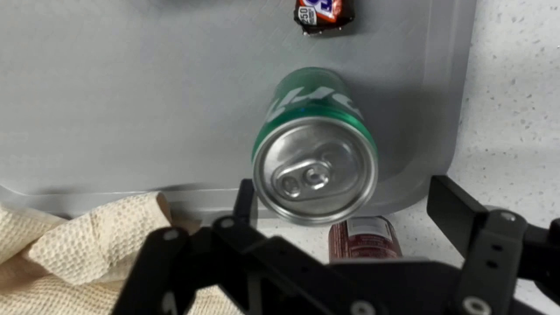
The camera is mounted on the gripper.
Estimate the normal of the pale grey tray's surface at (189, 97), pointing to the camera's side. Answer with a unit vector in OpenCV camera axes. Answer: (-0.11, 0.46, -0.88)
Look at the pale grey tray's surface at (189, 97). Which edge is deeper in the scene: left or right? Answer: left
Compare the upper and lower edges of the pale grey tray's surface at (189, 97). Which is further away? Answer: lower
